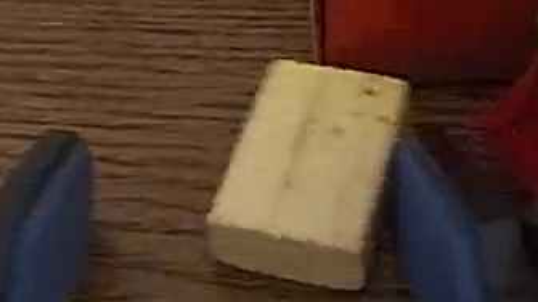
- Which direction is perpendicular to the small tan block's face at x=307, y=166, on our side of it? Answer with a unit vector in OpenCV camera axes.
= (-0.06, -0.55, -0.83)
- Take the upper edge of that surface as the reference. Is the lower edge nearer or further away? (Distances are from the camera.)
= nearer
